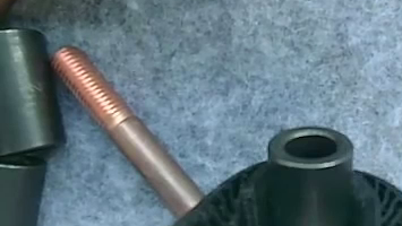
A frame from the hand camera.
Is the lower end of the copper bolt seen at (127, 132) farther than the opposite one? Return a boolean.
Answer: False
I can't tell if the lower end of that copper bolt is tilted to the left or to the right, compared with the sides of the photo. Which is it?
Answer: Right
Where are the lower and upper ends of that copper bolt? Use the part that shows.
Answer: (190, 209) and (60, 49)
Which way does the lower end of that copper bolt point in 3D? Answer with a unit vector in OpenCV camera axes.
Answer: (0.61, 0.76, -0.24)
